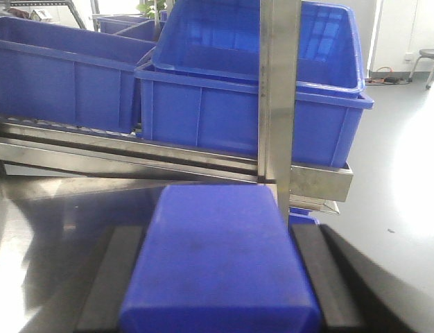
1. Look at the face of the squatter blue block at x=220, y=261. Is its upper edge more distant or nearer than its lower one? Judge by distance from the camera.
More distant.
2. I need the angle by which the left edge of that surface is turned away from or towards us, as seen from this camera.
Away from us by 3°.
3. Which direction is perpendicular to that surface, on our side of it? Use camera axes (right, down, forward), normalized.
x=-0.04, y=-0.90, z=-0.43
